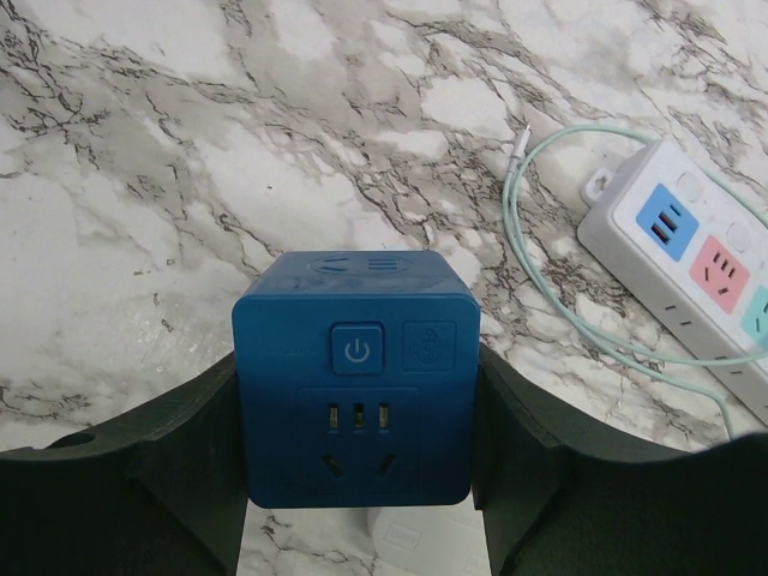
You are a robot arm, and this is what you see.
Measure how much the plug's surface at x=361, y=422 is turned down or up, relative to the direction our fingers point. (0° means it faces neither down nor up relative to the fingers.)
40° up

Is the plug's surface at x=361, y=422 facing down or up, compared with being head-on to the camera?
Down

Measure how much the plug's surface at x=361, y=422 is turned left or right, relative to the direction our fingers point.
5° right

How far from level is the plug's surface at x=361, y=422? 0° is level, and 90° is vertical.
26°

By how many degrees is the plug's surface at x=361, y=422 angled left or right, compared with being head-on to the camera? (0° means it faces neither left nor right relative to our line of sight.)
1° right

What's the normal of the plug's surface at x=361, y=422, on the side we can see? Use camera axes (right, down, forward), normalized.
(0.06, 0.16, -0.99)

